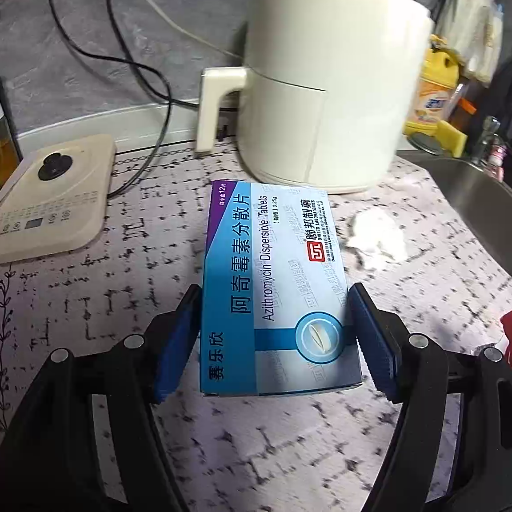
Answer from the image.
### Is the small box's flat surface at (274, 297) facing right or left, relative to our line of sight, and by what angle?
12° right

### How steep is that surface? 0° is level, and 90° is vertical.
10°

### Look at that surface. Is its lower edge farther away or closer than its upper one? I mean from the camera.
Closer

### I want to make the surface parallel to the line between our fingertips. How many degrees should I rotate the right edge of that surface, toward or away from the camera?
Turn it 11° toward the camera

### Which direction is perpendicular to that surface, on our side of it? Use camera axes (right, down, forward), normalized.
[0.15, -0.49, -0.86]

